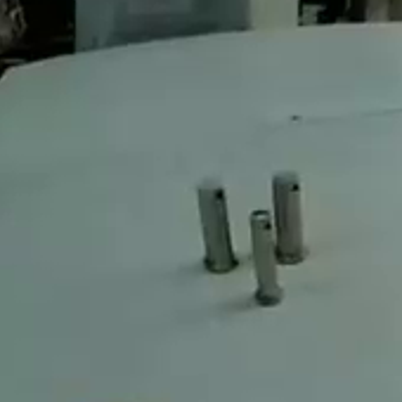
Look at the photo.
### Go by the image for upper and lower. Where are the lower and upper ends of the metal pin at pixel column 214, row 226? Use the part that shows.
column 221, row 273 and column 209, row 178

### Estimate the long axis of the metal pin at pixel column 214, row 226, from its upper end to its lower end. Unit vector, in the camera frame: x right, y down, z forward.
x=0.12, y=0.88, z=0.47

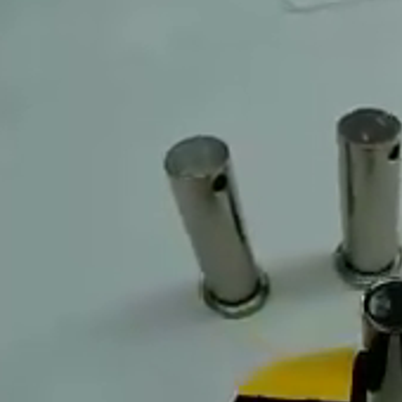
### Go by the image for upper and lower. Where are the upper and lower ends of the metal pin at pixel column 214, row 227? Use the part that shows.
column 190, row 137 and column 242, row 316

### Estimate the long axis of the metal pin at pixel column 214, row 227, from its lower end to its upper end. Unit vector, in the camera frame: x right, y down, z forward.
x=-0.21, y=-0.74, z=-0.64

